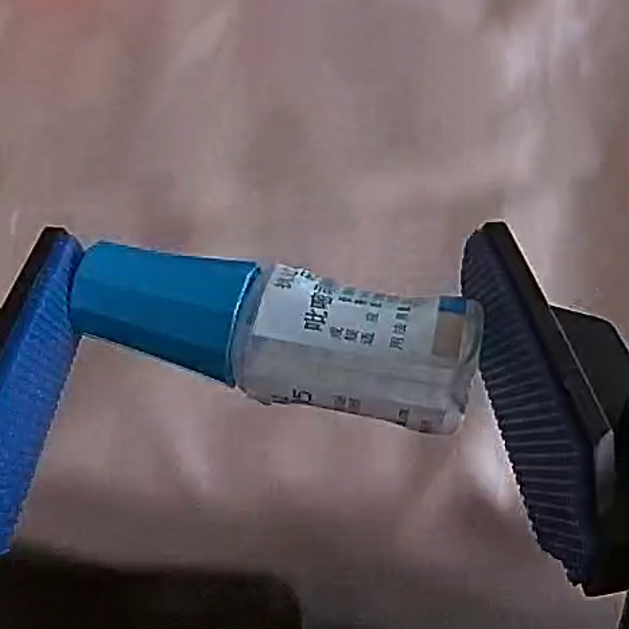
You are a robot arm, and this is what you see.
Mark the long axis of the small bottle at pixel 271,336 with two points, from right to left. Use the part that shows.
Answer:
472,383 and 73,278
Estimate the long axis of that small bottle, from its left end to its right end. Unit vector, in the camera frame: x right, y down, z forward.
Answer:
x=0.97, y=0.25, z=-0.05
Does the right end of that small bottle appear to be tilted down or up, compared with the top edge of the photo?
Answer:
Down.
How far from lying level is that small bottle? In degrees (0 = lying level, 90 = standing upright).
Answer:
10 degrees.
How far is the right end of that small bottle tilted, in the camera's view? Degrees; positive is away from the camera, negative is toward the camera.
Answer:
-5
